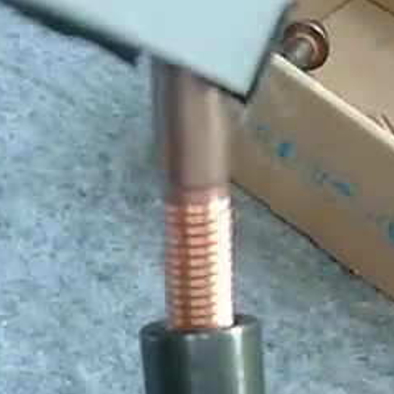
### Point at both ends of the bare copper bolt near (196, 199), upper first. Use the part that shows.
(192, 62) and (200, 329)

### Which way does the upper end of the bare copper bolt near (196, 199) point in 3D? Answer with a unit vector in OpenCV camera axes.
x=-0.02, y=-1.00, z=-0.05

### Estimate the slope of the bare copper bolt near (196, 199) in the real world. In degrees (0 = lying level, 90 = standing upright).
44 degrees

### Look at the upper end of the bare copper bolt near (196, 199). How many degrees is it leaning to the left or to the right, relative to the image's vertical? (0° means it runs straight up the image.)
2 degrees to the left

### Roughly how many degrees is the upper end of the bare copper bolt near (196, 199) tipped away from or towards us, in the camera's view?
3 degrees towards us

